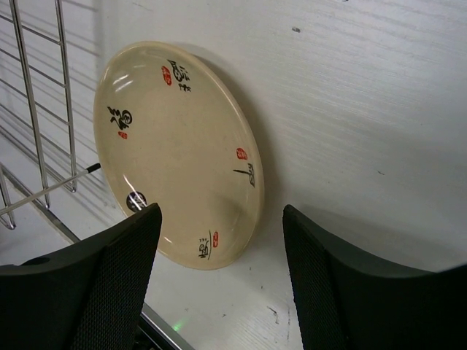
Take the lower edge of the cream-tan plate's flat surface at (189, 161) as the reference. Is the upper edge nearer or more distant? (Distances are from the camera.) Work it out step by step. Normal (right, down, forward): [-0.58, 0.32, -0.75]
Result: nearer
